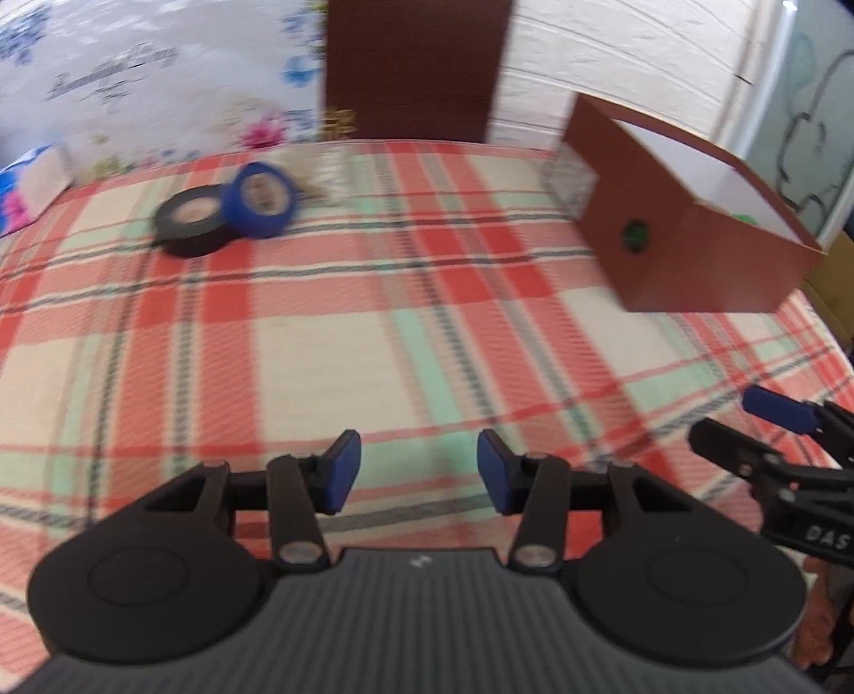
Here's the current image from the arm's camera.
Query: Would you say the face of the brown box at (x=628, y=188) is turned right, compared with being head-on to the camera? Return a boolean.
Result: false
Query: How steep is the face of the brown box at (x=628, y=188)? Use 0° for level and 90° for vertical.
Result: 89°
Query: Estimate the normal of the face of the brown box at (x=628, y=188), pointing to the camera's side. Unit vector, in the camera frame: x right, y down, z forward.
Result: [-0.97, 0.05, -0.23]
